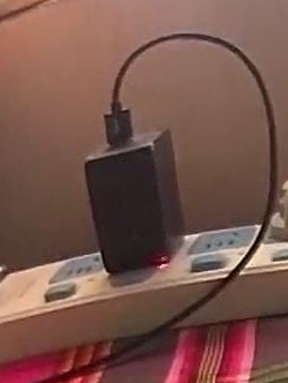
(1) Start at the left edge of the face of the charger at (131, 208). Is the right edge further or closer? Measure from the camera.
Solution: closer
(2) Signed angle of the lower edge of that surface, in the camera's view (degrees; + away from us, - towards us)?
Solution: 15
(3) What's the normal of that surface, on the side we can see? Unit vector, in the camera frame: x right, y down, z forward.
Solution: x=-0.21, y=0.24, z=-0.95
